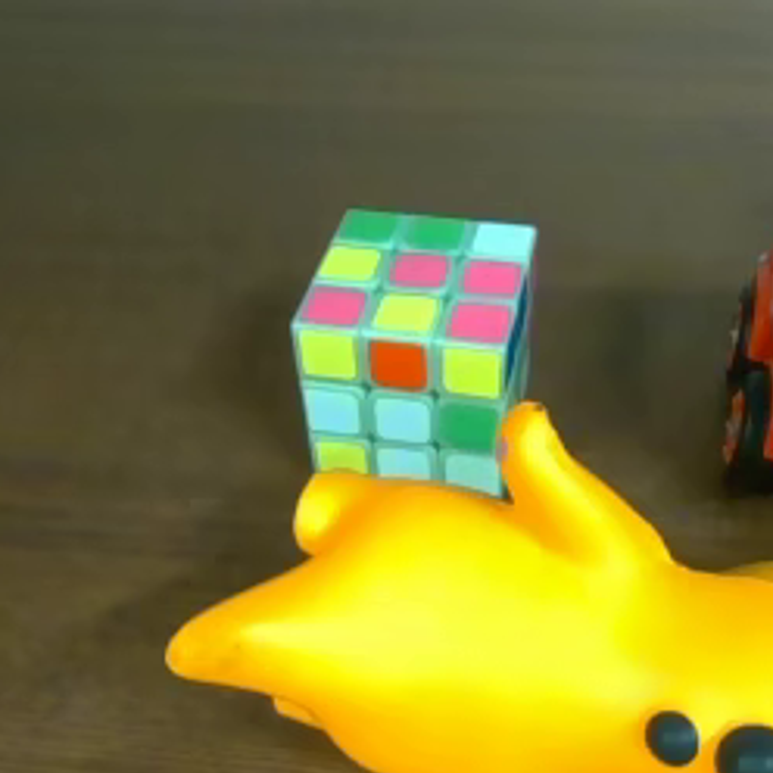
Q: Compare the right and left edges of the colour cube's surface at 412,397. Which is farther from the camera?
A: Left
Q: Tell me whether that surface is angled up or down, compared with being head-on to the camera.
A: Down
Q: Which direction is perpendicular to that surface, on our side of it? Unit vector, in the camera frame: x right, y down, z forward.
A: [-0.25, 0.62, -0.74]
